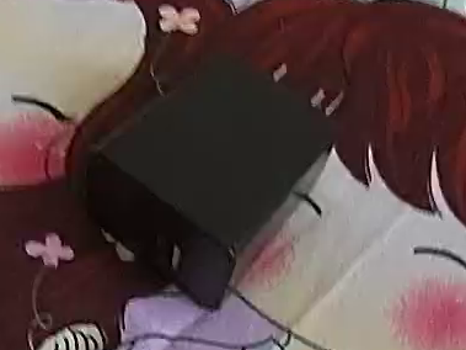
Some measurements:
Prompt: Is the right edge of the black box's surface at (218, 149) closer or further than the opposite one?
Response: further

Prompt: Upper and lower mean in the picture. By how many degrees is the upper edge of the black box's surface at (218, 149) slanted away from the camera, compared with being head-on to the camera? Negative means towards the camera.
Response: 41

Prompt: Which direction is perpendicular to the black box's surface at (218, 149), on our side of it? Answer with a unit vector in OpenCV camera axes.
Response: [0.17, -0.63, -0.76]

